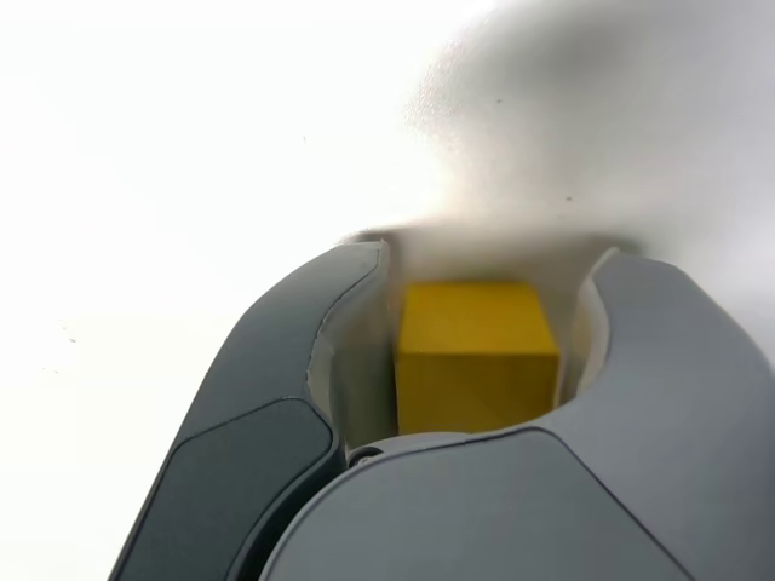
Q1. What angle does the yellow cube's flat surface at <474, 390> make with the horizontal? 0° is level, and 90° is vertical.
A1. 6 deg.

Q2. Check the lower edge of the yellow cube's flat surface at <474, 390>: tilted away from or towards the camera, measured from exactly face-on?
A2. Away.

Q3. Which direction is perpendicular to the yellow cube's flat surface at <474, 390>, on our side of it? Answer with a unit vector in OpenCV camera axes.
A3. x=-0.10, y=0.36, z=-0.93

